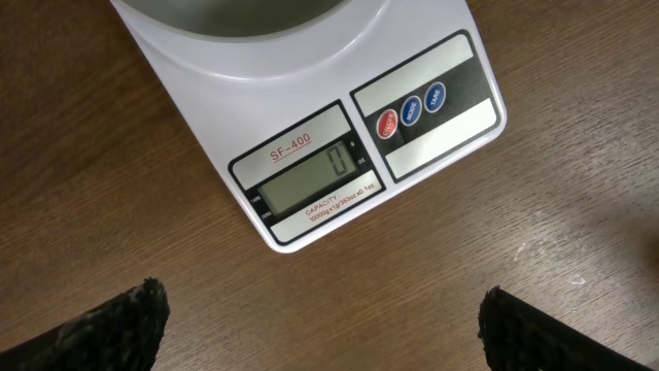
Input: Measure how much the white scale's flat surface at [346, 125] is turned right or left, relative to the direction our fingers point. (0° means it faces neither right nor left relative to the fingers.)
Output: 7 degrees right
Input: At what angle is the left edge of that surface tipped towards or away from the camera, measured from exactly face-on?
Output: 10 degrees towards
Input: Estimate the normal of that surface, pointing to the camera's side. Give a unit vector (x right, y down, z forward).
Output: x=0.12, y=0.26, z=-0.96
